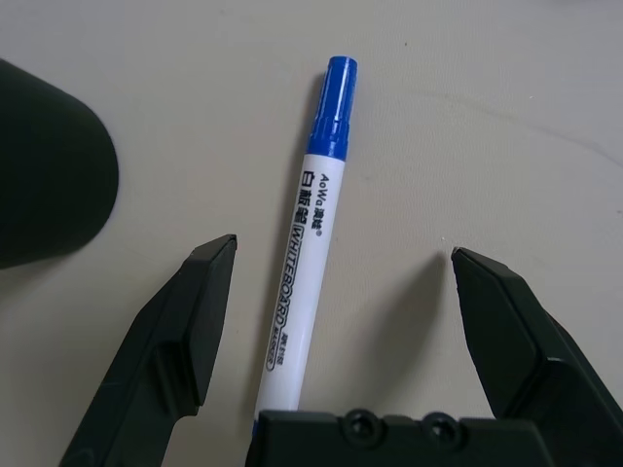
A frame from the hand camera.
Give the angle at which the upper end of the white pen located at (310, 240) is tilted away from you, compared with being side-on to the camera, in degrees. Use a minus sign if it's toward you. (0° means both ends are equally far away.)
-4
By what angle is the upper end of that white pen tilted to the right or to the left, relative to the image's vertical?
11° to the right
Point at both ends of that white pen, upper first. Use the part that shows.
(344, 56) and (275, 425)
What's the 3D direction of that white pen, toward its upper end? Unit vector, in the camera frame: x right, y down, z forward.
(0.18, -0.98, -0.05)
